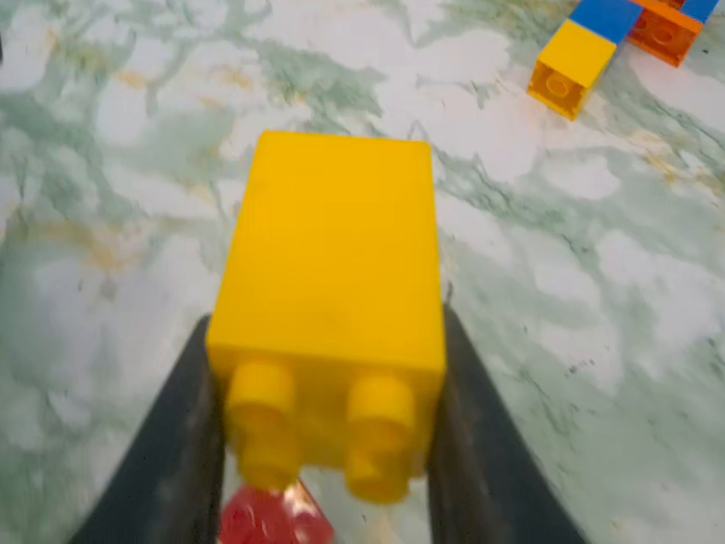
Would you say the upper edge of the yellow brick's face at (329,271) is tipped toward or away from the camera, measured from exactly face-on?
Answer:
away
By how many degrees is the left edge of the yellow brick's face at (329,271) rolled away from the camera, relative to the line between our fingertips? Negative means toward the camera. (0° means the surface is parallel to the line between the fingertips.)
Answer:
-1
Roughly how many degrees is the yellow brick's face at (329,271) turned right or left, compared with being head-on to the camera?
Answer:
3° right
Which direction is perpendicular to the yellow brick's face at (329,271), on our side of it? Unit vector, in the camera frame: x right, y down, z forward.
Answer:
(0.09, -0.54, -0.84)
